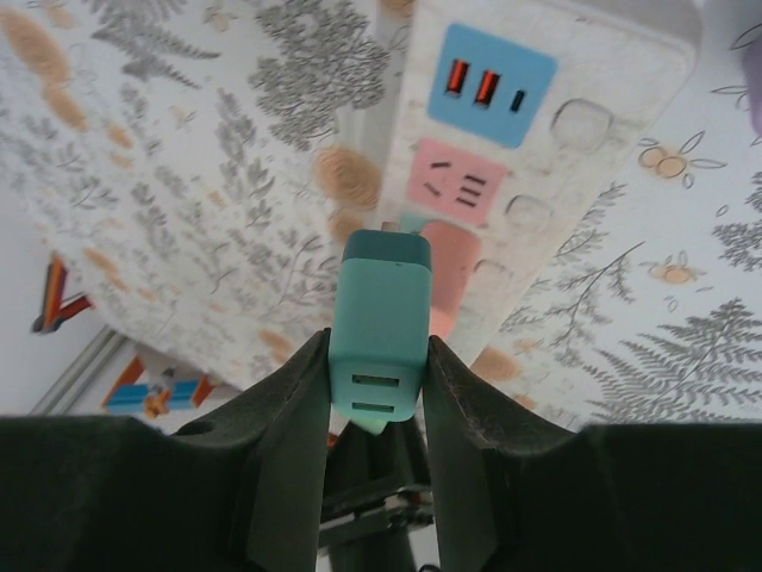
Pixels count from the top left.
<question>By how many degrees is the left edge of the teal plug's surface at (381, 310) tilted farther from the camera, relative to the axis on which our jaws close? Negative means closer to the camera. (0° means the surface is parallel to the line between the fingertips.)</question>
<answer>-5</answer>
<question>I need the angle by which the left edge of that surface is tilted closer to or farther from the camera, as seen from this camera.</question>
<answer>Closer by 6 deg.</answer>
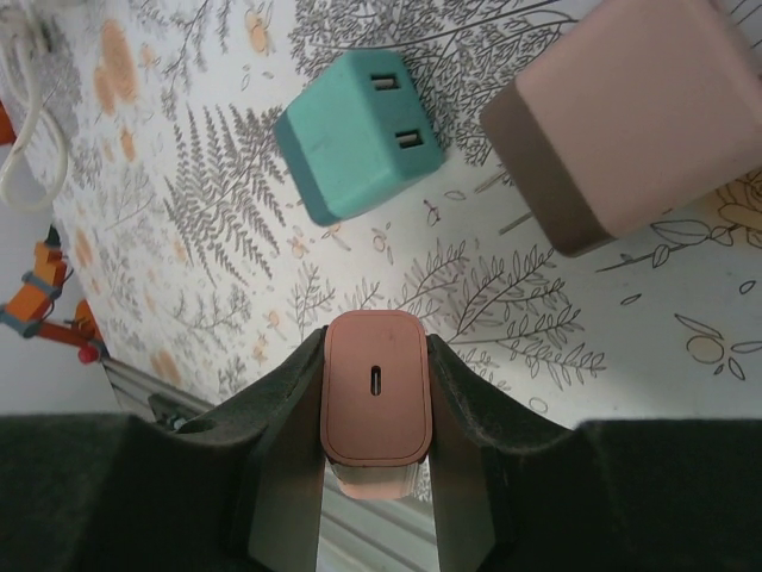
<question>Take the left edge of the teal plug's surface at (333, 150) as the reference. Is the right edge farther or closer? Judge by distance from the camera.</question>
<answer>Closer.</answer>
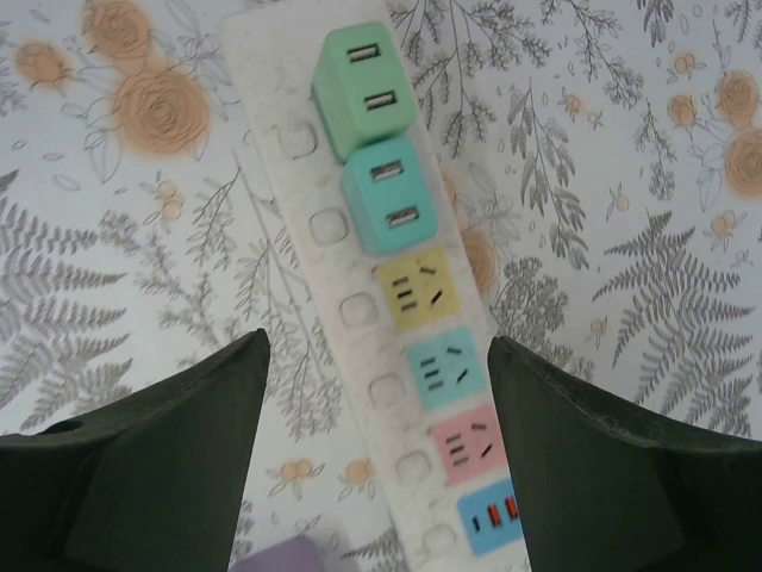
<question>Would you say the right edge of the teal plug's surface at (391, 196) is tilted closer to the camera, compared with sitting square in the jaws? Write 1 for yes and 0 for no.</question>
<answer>0</answer>
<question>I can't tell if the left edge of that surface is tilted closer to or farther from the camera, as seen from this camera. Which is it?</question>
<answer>Closer.</answer>
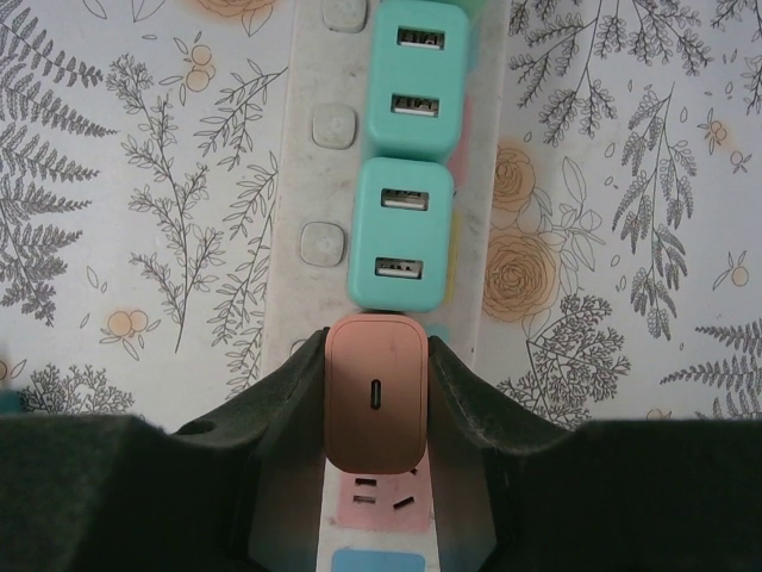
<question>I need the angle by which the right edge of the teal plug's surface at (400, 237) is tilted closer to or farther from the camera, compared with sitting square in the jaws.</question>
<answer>Farther by 4 deg.</answer>
